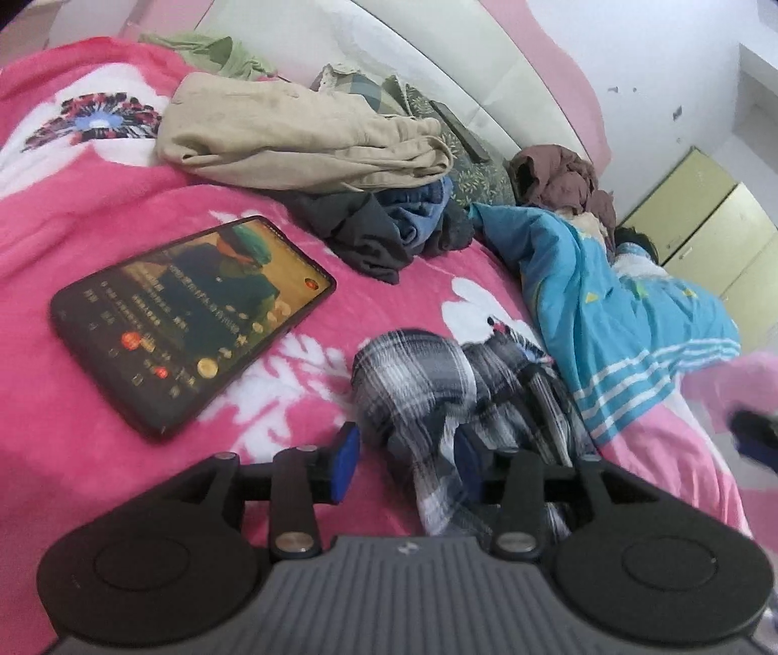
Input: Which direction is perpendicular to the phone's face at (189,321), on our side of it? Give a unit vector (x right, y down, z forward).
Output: x=0.62, y=-0.63, z=-0.47
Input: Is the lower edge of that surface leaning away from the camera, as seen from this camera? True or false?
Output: false
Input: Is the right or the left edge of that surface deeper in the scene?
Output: right
